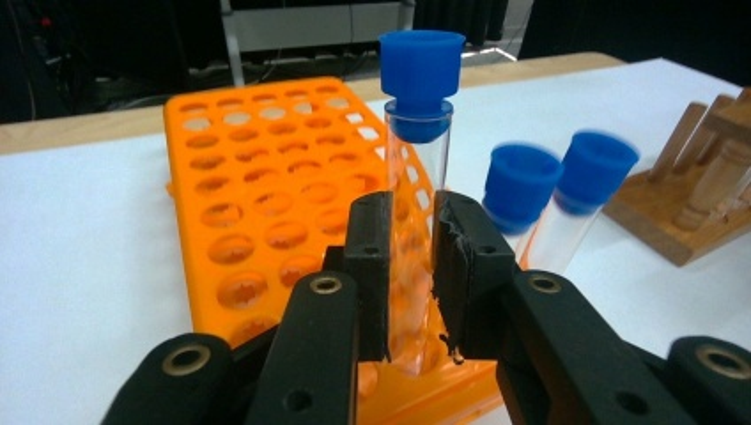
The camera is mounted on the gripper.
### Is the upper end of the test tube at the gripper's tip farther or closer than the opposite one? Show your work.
Ends: upper (423, 30); lower (404, 373)
Axis, lower to upper (right, down, forward): (0.00, -0.87, -0.49)
Result: closer

